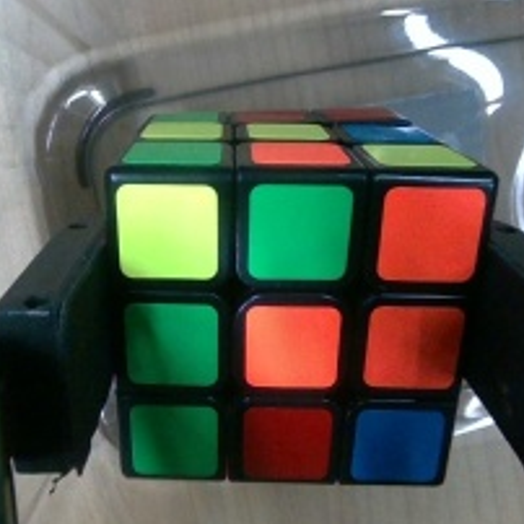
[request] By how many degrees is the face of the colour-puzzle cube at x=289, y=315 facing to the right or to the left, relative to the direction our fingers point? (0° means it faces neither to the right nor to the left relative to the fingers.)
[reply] left by 1 deg
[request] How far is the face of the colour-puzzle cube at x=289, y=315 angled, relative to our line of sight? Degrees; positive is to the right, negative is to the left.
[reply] 6
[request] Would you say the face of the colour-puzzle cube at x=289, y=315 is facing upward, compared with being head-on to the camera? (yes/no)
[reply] no
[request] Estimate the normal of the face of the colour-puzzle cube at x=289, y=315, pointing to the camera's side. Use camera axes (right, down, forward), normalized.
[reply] (0.05, 0.30, -0.95)
